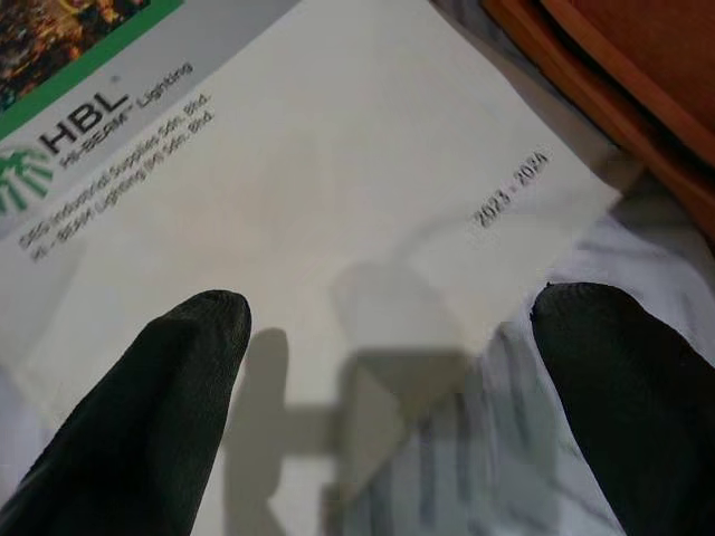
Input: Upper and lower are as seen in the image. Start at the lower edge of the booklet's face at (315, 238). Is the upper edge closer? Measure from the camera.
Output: No
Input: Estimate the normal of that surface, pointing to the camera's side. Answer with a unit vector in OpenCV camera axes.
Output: (0.03, -0.22, -0.98)
